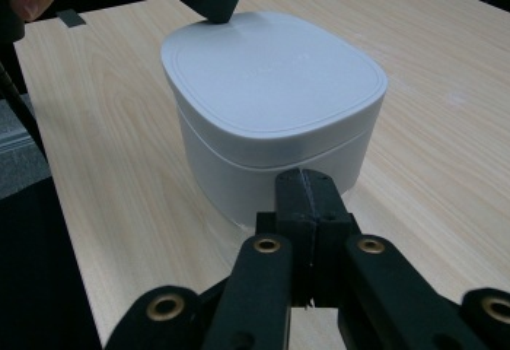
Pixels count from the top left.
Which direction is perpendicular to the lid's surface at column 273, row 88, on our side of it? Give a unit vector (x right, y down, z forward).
(-0.04, -0.64, -0.77)
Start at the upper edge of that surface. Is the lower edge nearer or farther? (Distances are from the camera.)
nearer
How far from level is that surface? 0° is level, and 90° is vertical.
2°
